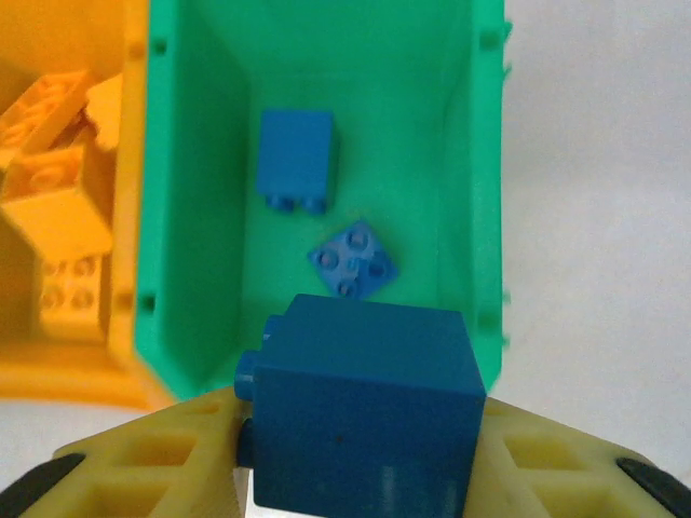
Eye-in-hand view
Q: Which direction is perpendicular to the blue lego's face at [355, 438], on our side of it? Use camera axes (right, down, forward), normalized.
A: x=-0.10, y=0.30, z=-0.95
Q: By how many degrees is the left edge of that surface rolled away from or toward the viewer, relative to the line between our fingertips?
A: 5° away.
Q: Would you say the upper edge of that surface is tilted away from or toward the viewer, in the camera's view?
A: Toward.
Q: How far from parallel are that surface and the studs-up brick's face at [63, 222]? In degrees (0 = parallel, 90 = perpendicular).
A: 39°.
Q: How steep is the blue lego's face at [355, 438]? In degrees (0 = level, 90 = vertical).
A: 18°.
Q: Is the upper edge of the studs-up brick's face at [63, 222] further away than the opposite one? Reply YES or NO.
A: NO
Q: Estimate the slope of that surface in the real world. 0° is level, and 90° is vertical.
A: 55°.
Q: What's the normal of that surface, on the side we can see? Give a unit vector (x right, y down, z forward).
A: x=0.28, y=0.74, z=-0.61
